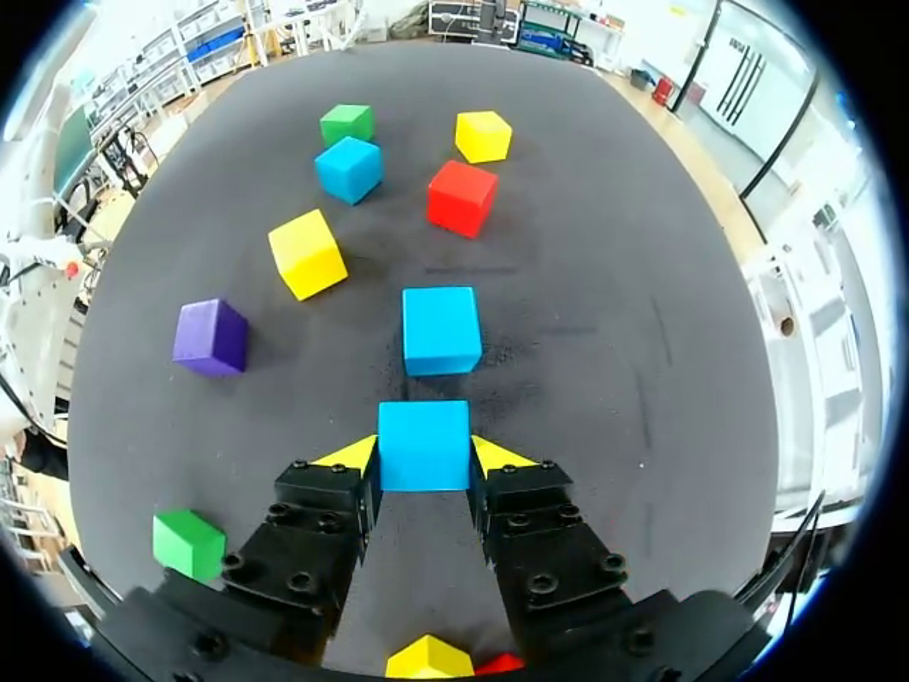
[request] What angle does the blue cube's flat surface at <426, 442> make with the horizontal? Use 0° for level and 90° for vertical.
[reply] 4 degrees
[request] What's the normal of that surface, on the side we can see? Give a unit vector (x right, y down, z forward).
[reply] (0.08, -0.39, -0.92)
